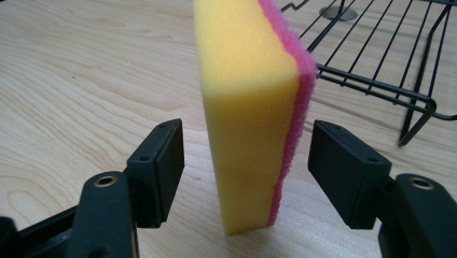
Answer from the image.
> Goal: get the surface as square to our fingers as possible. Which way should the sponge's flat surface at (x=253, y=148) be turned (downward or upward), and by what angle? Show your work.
Normal (right, down, forward): x=0.08, y=0.74, z=-0.67
Fingers: x=-0.01, y=-0.31, z=0.95
Result: Turn it up by 30 degrees
